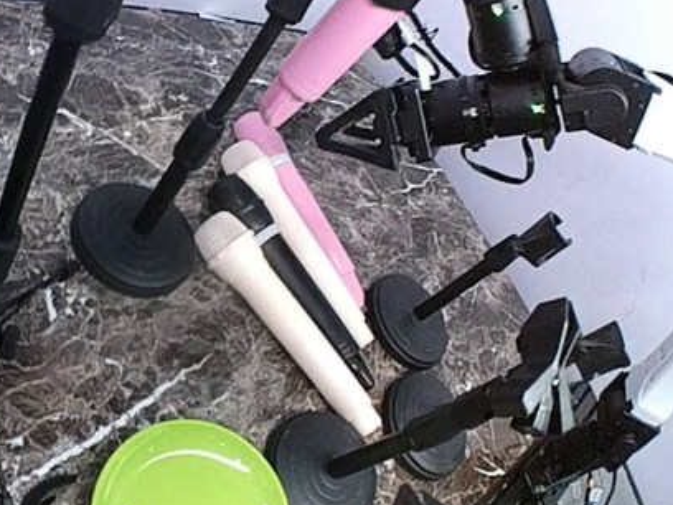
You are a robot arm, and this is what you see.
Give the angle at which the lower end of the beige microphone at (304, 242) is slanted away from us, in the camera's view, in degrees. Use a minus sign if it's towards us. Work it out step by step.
Ends: lower (367, 344); upper (236, 142)
Axis, upper to lower (right, down, forward): x=0.55, y=0.83, z=-0.07
Result: -7

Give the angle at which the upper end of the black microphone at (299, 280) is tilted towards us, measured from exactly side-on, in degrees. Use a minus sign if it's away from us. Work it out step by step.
Ends: upper (223, 176); lower (372, 387)
Axis, lower to upper (right, down, forward): x=-0.59, y=-0.81, z=0.00
Result: 0

